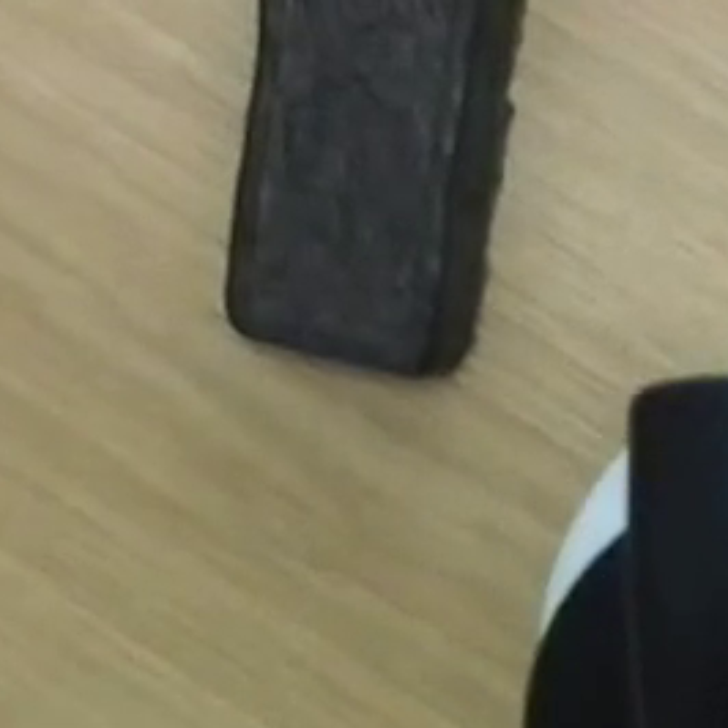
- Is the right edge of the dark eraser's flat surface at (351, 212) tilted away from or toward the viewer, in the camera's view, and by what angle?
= 20° toward
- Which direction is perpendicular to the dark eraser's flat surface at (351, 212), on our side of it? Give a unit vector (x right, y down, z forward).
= [-0.34, 0.05, -0.94]
